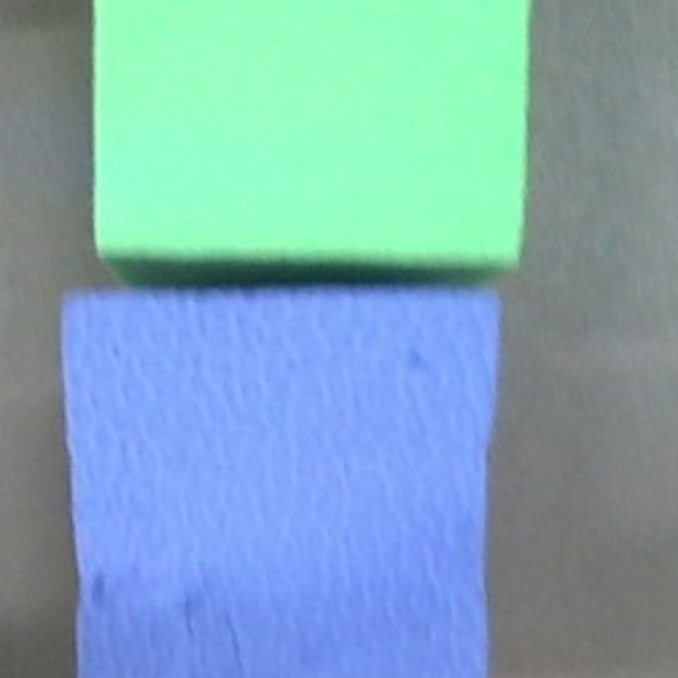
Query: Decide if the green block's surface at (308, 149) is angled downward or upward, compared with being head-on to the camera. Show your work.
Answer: Normal (right, down, forward): [-0.03, -0.07, -1.00]
Result: Up.
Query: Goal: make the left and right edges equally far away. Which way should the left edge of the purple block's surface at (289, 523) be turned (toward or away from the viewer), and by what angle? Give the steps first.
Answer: Normal (right, down, forward): [-0.01, -0.09, -1.00]
Result: Turn it toward the viewer by 3°.
